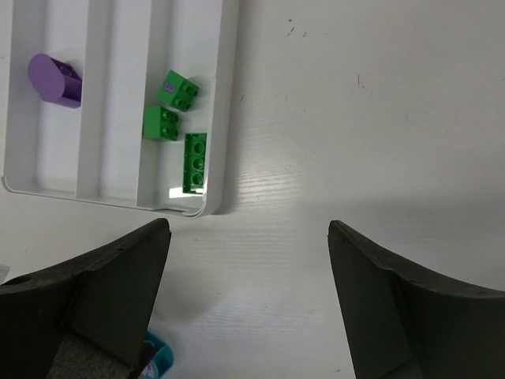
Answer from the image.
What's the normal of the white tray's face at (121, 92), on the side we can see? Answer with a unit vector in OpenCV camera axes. x=-0.29, y=0.02, z=-0.96
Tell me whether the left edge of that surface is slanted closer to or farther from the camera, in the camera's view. farther
